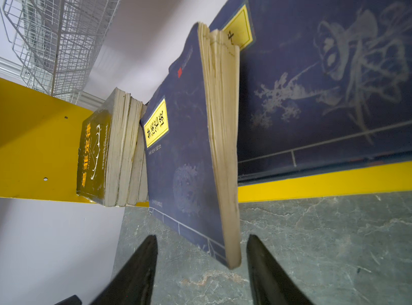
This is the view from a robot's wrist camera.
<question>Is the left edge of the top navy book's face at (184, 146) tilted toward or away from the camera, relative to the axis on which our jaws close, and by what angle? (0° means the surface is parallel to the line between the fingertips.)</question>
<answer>61 degrees away from the camera.</answer>
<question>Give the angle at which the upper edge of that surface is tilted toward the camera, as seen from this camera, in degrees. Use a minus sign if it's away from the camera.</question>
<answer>3</answer>
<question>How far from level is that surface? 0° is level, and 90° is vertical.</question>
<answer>19 degrees.</answer>
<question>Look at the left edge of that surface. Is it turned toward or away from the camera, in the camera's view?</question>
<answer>Away from the camera.</answer>
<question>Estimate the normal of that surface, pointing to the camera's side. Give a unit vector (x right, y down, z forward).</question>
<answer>[-0.85, 0.04, -0.52]</answer>
